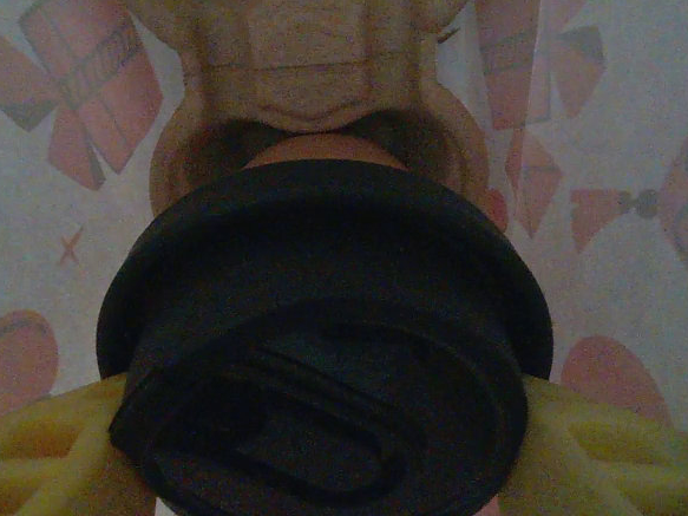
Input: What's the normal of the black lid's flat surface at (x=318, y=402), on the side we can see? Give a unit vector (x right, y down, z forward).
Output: (0.10, 0.50, -0.86)
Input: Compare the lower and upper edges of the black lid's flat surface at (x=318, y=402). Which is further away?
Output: the lower edge
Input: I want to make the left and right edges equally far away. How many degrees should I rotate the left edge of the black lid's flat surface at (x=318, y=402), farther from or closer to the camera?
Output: turn it farther from the camera by 4 deg
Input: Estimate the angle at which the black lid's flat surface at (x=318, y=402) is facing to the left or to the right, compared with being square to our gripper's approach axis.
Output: to the right by 4 deg
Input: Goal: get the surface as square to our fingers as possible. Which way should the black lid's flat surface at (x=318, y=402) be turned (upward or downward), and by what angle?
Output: 0 deg
